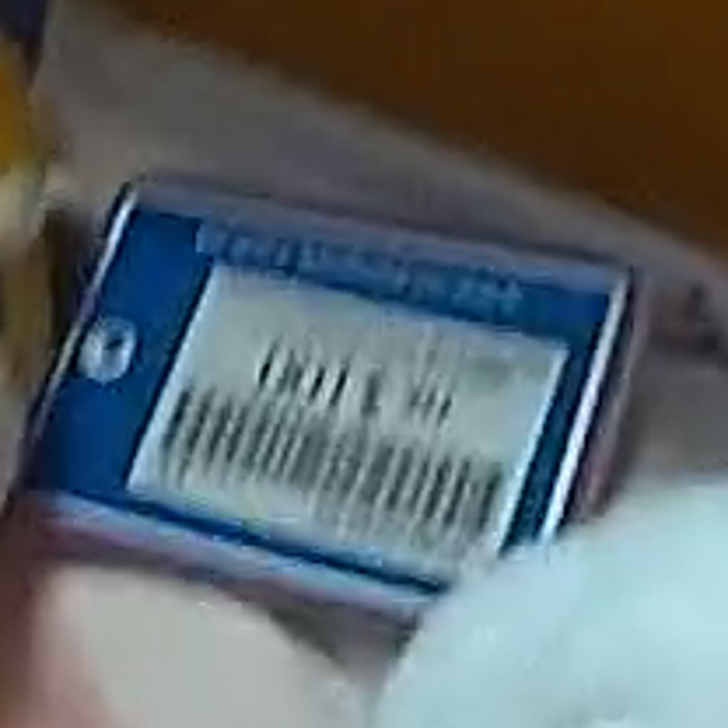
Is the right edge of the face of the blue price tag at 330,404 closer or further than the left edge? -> Closer
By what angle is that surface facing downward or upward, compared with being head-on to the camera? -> 24 degrees up
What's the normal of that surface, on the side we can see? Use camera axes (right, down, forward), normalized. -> (-0.17, -0.42, -0.89)
